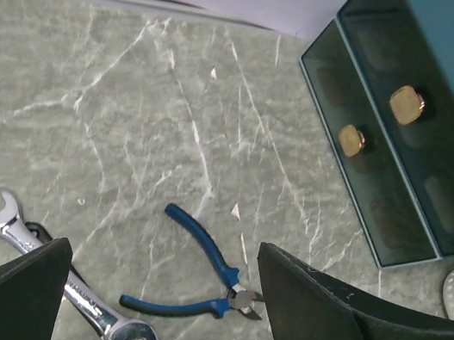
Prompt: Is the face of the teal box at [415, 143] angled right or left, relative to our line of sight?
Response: Left

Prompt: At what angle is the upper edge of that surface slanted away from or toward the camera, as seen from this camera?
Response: Toward the camera by 2°

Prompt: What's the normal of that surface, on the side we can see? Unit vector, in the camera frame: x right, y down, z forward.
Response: [-0.87, 0.09, -0.49]

